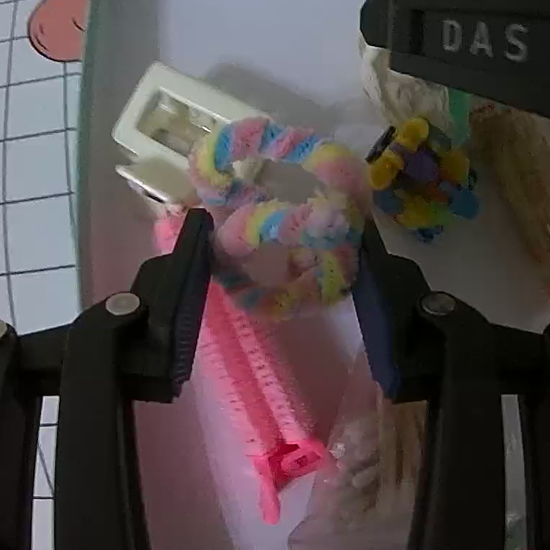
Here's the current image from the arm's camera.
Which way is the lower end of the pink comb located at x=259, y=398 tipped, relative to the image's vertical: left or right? right
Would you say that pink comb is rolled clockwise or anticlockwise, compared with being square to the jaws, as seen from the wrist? anticlockwise
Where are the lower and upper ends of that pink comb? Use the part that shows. x=312, y=509 and x=212, y=281
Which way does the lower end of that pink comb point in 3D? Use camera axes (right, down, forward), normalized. (0.37, 0.92, -0.11)
